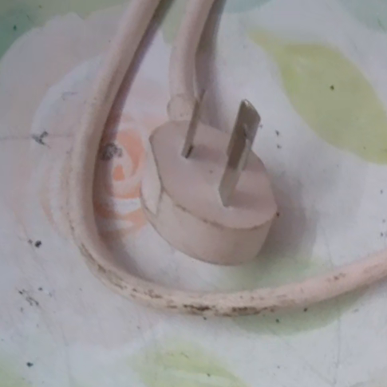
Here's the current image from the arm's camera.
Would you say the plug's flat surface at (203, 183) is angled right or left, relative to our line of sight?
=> Right
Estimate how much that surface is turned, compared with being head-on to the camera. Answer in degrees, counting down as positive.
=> -45
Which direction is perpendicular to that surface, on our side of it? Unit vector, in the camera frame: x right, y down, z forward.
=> (0.22, -0.68, -0.70)
